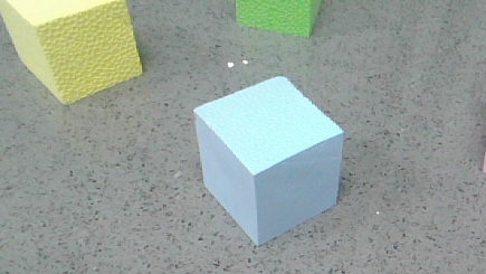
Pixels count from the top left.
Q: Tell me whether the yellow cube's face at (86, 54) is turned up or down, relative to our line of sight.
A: Down
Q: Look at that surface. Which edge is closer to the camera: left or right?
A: Left
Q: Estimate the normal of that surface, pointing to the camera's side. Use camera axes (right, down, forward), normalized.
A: x=0.61, y=0.52, z=-0.60
